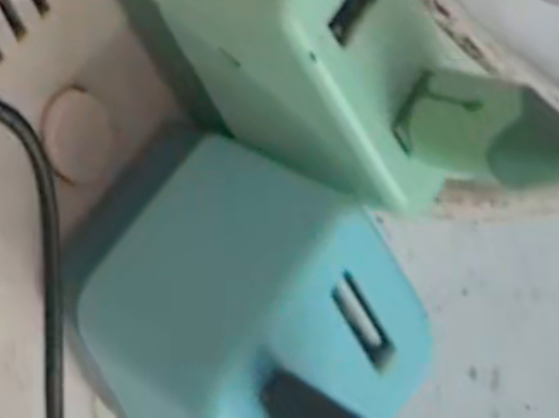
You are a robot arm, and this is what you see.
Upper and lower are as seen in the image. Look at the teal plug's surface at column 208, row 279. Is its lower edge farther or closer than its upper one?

Closer.

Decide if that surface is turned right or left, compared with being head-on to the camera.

Left.

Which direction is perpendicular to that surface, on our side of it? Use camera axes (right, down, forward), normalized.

(-0.42, -0.70, -0.57)

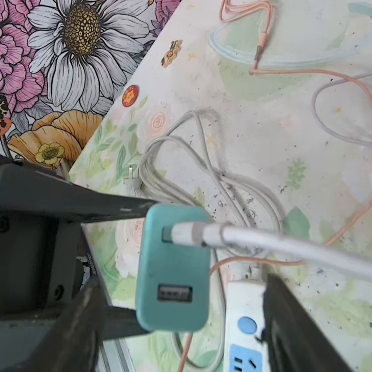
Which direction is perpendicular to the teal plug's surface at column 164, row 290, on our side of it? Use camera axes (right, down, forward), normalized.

(0.20, -0.05, -0.98)

